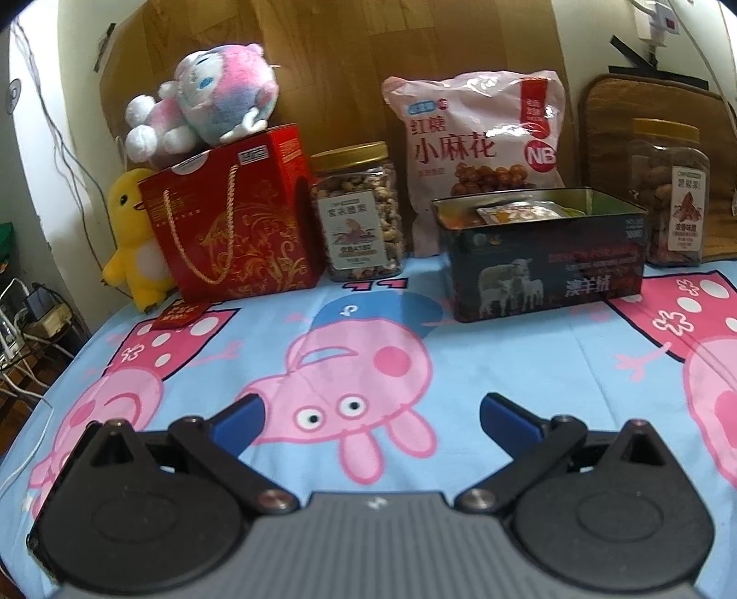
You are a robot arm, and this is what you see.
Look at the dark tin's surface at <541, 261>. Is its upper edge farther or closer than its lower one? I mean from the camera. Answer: closer
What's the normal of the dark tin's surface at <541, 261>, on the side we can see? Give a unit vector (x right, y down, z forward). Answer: (-0.05, 0.46, -0.89)
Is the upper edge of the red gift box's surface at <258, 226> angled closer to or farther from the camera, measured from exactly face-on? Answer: closer
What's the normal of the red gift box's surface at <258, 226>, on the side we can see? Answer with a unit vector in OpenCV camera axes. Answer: (-0.06, 0.52, -0.85)
